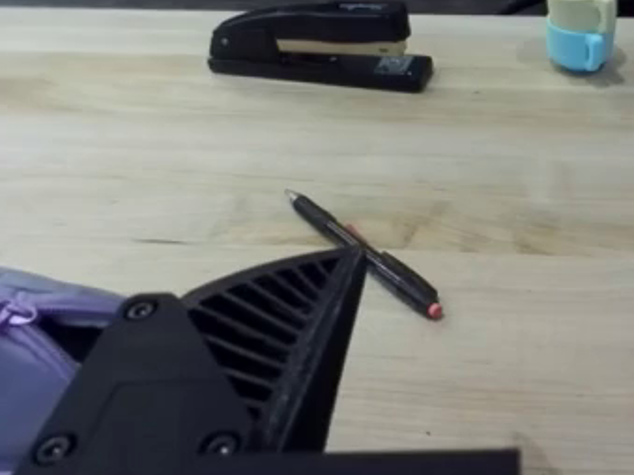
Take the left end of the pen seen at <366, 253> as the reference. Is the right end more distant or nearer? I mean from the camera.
nearer

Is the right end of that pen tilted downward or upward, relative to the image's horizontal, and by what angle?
down by 38 deg

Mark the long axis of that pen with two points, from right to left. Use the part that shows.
<444, 313> and <285, 191>

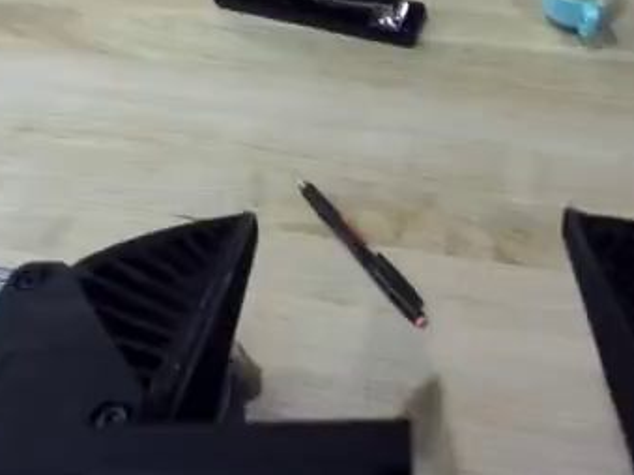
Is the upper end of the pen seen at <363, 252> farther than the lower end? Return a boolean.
true

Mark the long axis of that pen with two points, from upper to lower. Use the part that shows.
<298, 182> and <429, 323>

